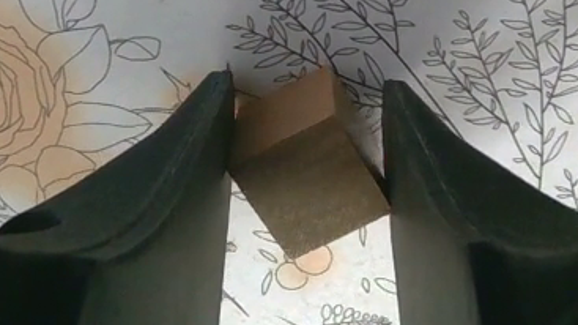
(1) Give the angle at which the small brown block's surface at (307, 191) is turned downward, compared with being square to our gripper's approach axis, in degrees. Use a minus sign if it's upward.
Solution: -33
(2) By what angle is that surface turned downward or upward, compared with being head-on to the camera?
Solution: Downward by 33 degrees.
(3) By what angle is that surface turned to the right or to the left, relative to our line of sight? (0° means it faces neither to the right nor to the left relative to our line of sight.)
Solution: To the right by 4 degrees.
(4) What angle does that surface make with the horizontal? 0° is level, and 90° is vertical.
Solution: 2 degrees.
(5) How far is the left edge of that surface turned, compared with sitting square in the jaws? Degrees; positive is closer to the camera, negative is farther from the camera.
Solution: 5
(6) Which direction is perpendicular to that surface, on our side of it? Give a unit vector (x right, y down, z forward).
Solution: x=0.03, y=0.50, z=-0.86
